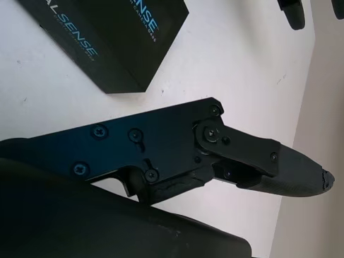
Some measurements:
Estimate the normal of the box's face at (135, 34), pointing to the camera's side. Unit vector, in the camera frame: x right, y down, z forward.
[0.77, 0.04, -0.64]
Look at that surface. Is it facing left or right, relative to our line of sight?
right
